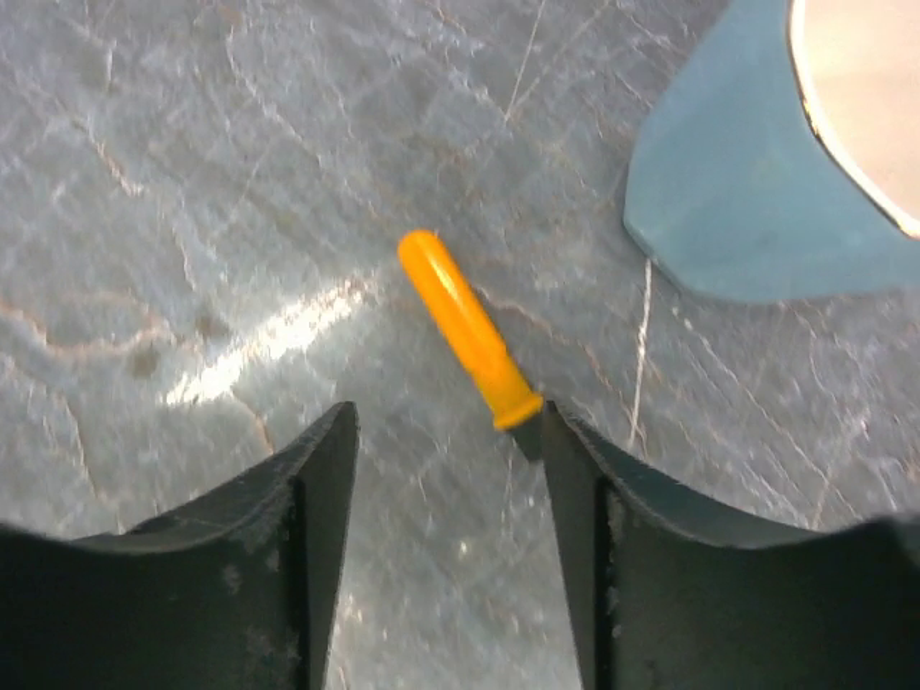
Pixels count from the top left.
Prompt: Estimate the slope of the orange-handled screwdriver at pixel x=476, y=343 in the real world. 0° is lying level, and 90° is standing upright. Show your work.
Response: Ends: upper x=408, y=234; lower x=543, y=453
Axis, lower to upper (right, down, forward): [-0.52, -0.85, -0.02]
Up: [0.08, -0.04, -1.00]
Result: 1 degree.

